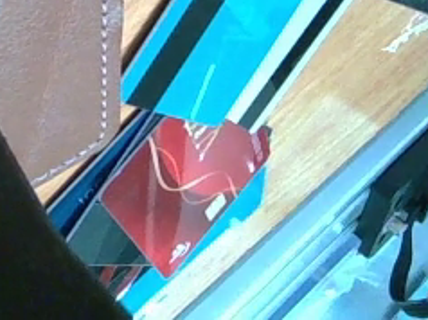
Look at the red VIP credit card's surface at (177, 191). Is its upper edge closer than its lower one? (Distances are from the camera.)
yes
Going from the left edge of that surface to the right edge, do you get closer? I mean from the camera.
no
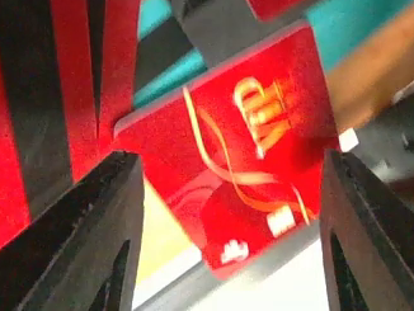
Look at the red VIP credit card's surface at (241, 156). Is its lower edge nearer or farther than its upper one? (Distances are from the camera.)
farther
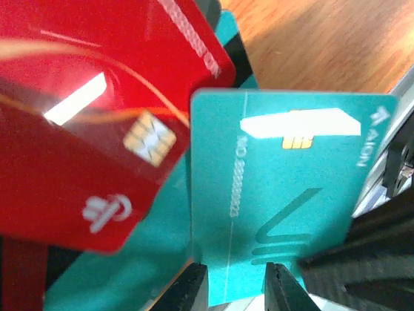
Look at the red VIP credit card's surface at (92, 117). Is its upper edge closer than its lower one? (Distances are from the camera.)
yes
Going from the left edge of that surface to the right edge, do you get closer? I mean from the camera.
no
